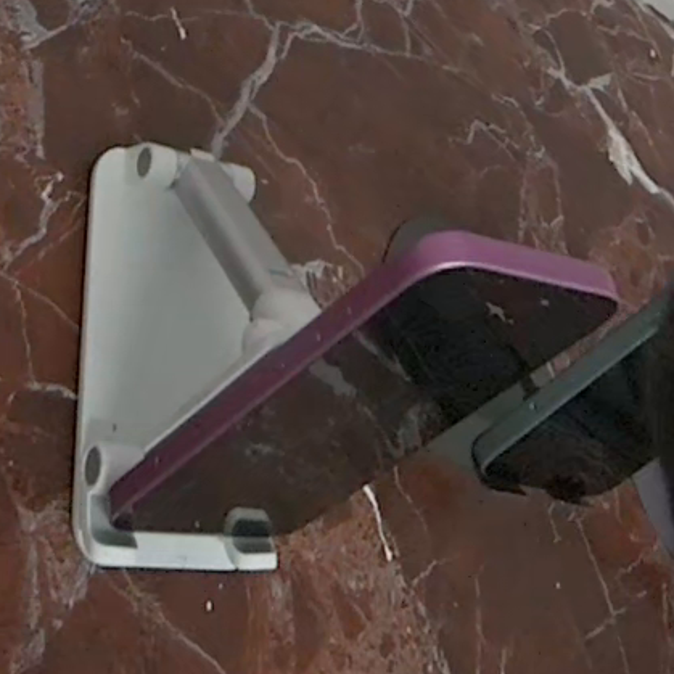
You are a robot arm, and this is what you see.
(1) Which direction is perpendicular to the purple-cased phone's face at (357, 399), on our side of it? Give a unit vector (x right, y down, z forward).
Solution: (0.23, 0.90, -0.37)
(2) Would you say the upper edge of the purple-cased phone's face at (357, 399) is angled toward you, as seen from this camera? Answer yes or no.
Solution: Yes.
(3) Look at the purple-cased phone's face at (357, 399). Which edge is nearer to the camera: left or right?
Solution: The left edge.
